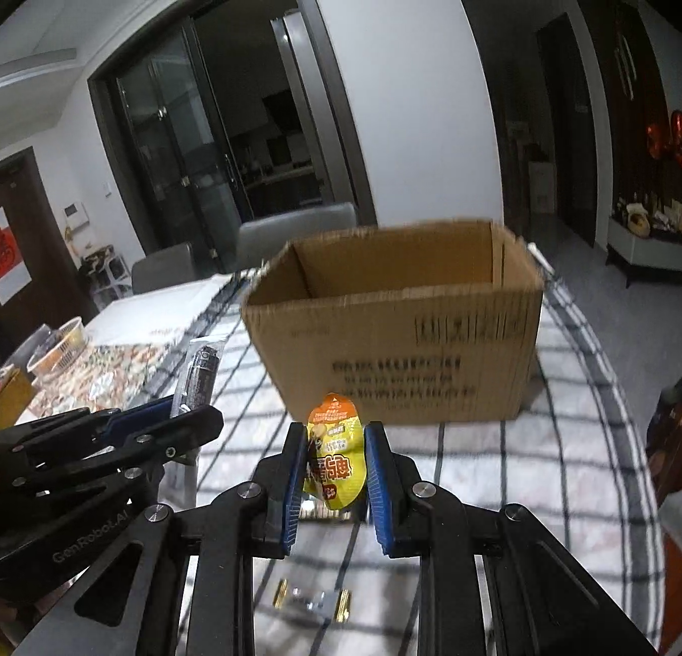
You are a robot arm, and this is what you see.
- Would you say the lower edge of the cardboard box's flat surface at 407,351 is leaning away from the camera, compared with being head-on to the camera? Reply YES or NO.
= YES
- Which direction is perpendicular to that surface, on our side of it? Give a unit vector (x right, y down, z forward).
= x=-0.19, y=0.62, z=-0.77
